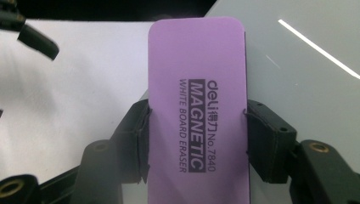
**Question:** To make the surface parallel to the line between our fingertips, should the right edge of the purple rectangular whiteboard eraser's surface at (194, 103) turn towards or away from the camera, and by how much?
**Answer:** Turn it away from the camera by 5 degrees.

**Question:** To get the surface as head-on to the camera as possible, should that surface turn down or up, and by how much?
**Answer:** Turn it up by 2 degrees.

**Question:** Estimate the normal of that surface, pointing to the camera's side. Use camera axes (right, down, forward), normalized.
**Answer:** (-0.09, 0.03, -1.00)

